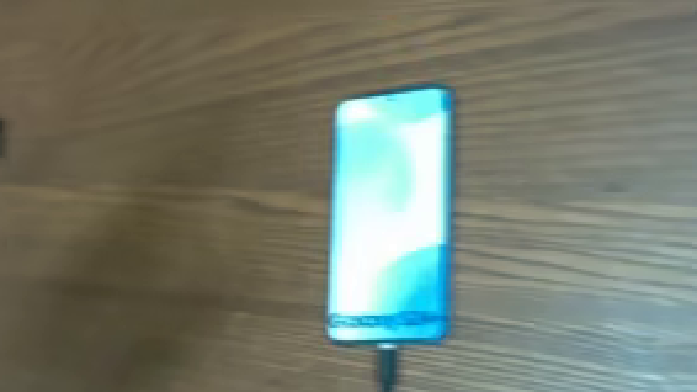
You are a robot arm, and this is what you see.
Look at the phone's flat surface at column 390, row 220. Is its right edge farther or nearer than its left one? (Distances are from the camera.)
Nearer.

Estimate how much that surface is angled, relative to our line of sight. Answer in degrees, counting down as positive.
-17

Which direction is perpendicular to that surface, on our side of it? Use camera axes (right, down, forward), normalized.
[-0.42, -0.29, -0.86]

